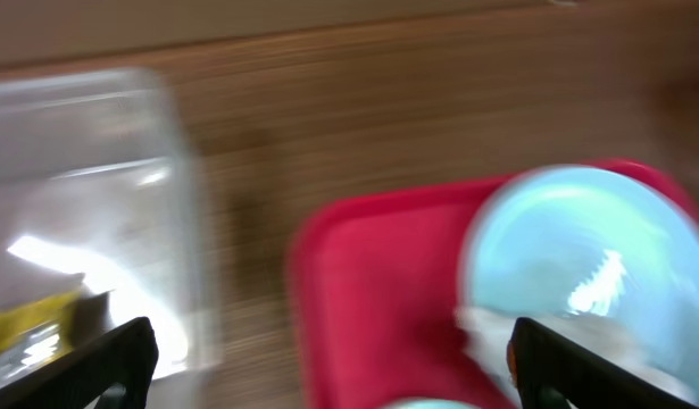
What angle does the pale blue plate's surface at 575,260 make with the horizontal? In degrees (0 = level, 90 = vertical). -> 1°
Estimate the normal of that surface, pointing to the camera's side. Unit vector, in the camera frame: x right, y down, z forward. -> (0.07, -0.20, -0.98)
